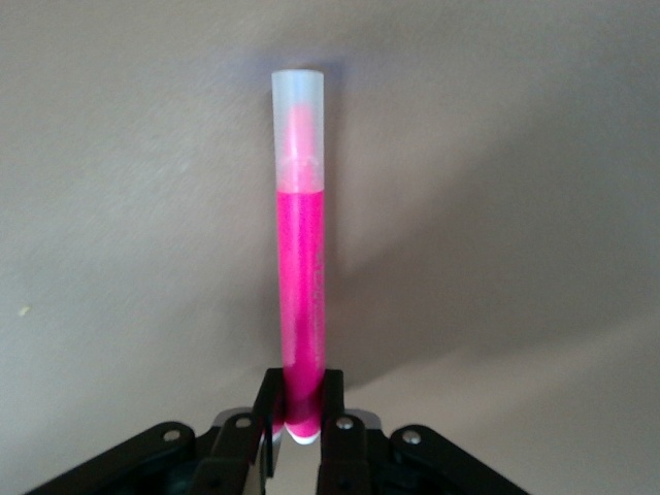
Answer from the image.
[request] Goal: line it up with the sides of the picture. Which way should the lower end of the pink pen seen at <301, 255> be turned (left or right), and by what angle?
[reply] turn it 1° left
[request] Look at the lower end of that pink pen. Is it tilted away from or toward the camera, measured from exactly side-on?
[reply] away
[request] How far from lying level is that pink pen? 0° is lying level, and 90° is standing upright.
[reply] 5°
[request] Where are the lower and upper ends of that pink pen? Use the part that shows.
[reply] <306, 443> and <297, 70>
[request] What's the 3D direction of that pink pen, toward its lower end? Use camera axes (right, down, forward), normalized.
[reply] (0.00, 0.96, 0.26)
